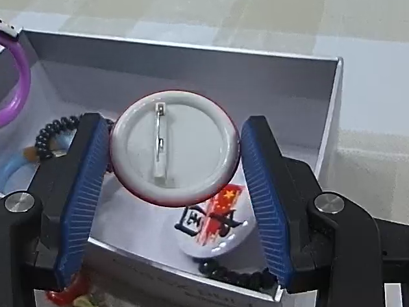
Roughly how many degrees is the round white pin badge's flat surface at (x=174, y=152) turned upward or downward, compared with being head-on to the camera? 21 degrees up.
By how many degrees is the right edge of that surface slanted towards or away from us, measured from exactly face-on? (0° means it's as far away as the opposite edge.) 3 degrees away.
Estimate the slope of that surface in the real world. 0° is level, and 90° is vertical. 23 degrees.
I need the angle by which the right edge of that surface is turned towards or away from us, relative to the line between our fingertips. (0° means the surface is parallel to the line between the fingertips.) 3 degrees away.
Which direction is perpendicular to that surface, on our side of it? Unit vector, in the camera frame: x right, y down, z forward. x=0.11, y=-0.36, z=-0.93
